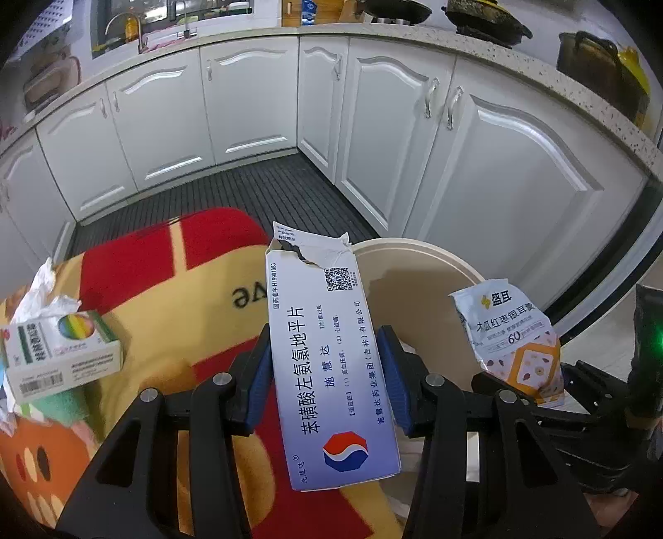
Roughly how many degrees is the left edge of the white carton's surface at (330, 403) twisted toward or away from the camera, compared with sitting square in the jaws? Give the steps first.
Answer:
Normal (right, down, forward): x=0.15, y=-0.52, z=-0.84
Line between the fingertips: x=1.00, y=0.01, z=0.03
Result: toward by 7°
